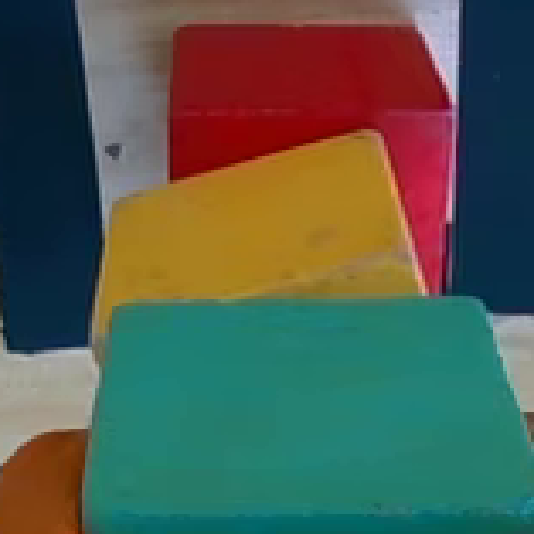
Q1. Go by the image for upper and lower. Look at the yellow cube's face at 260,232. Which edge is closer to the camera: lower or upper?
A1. the lower edge

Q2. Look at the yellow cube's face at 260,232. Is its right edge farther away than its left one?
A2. no

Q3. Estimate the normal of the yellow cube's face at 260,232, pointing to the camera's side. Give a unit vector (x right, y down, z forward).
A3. (-0.26, -0.82, -0.51)

